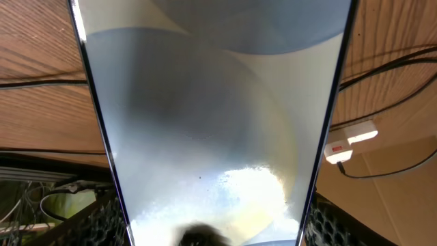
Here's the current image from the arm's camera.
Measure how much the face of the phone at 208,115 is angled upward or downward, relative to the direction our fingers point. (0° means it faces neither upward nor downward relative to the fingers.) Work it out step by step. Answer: Normal (right, down, forward): x=-0.03, y=0.42, z=-0.91
Fingers: x=0.01, y=-0.44, z=0.90
Result: 1 deg upward
